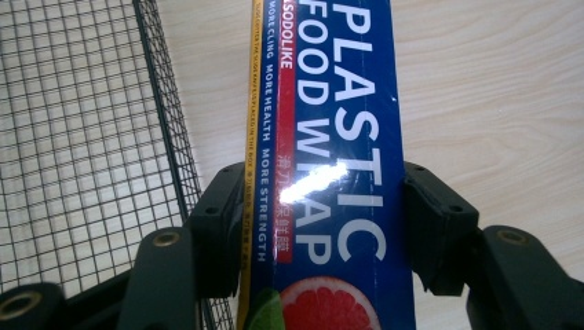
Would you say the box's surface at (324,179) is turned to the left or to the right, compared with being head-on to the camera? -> Right
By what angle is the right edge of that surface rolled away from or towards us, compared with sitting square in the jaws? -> Away by 9 degrees
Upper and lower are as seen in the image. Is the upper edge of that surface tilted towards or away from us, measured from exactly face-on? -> Away
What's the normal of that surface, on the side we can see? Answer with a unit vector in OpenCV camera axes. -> x=0.16, y=-0.28, z=-0.95
